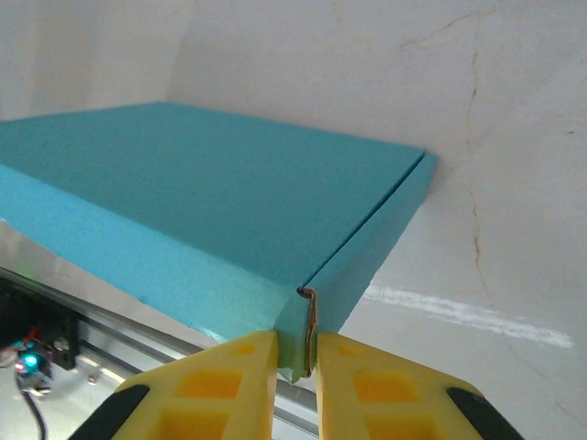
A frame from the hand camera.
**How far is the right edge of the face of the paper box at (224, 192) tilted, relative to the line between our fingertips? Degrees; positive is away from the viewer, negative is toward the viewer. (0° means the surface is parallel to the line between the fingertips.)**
2

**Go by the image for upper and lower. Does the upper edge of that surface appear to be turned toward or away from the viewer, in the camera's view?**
away from the viewer

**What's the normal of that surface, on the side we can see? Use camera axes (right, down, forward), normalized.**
[0.04, -0.87, -0.49]

